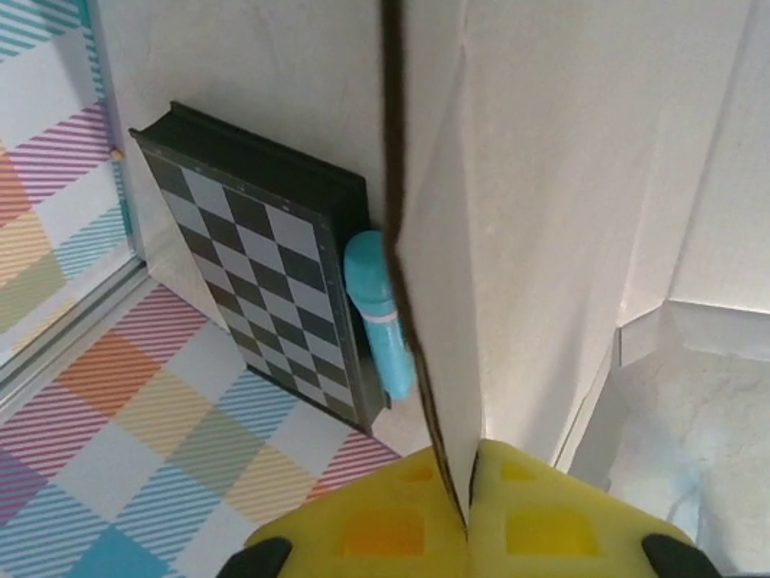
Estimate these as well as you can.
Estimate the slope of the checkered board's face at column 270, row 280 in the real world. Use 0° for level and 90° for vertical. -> 0°
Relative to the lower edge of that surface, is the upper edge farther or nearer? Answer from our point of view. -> nearer
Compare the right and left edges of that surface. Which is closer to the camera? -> the right edge
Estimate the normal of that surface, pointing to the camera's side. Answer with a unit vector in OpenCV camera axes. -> x=-0.53, y=0.69, z=-0.49
